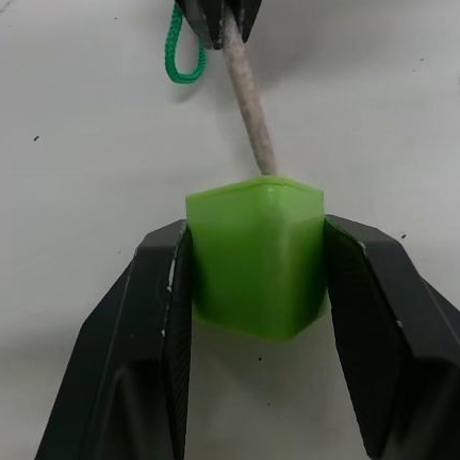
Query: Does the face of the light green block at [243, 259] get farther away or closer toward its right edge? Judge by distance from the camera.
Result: closer
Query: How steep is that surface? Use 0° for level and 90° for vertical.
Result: 38°
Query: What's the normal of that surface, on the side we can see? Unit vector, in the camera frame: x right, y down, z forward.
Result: [-0.54, 0.02, -0.84]
